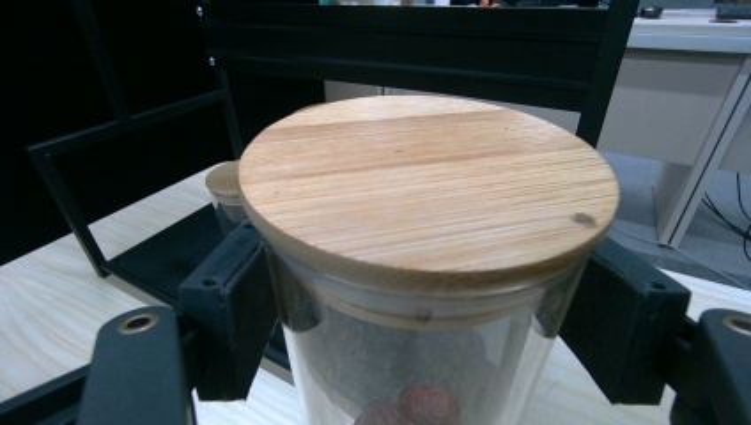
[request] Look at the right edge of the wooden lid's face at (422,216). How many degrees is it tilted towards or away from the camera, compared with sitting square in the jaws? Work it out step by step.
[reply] Normal (right, down, forward): [0.01, -0.79, -0.62]
Line between the fingertips: [1.00, 0.01, 0.01]
Result: 0°.
